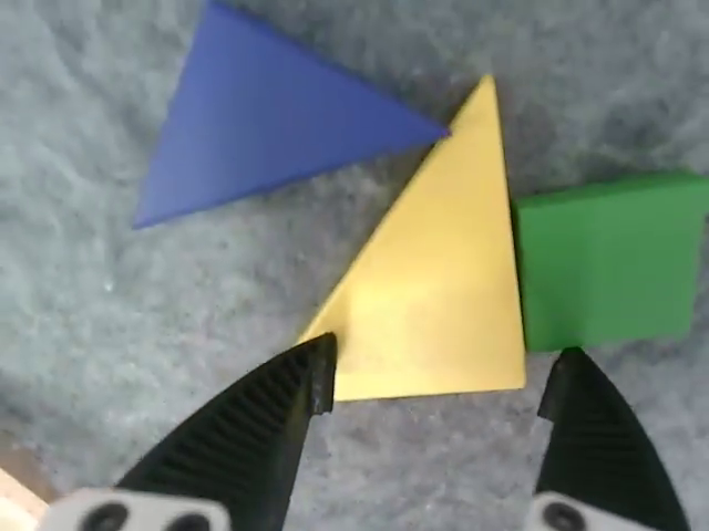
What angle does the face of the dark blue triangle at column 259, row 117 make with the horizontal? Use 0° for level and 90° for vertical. 3°.
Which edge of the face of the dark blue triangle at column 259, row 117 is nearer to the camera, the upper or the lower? Upper.
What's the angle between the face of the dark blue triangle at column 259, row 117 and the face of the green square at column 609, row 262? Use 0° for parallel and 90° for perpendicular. 4°.
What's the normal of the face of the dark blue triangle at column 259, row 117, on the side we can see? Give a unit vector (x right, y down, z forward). (-0.07, 0.44, -0.89)
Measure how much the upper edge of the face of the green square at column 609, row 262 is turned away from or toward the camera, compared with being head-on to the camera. 31° toward.
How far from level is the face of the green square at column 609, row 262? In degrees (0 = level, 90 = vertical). 3°.
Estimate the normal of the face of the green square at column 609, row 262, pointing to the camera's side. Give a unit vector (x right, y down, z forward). (-0.10, 0.50, -0.86)
